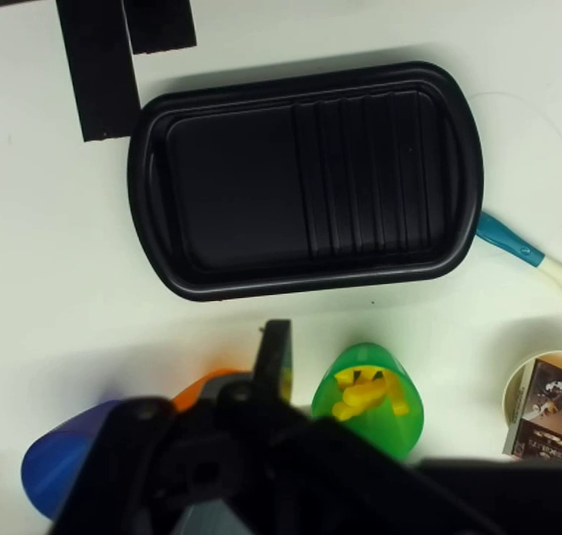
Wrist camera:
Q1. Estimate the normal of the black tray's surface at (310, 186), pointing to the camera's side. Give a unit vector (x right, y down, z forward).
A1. [-0.18, 0.23, -0.96]

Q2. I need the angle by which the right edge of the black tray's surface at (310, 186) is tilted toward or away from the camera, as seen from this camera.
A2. Toward the camera by 7 deg.

